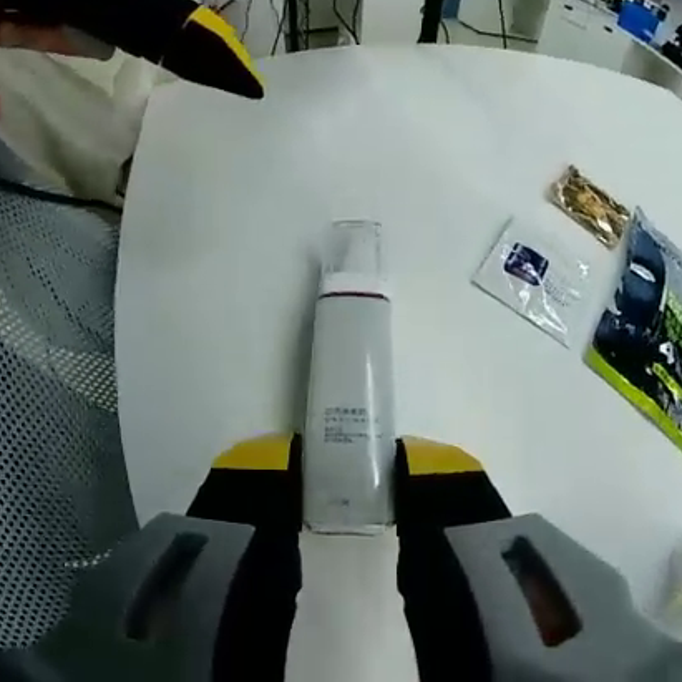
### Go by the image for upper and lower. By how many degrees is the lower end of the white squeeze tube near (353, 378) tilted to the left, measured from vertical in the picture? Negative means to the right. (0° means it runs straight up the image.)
3

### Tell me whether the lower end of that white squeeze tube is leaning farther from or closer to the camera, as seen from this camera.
closer

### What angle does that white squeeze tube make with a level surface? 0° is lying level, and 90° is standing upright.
5°

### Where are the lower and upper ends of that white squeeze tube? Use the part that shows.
(345, 533) and (360, 221)

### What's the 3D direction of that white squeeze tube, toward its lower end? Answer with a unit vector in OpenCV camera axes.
(-0.06, 0.87, -0.48)

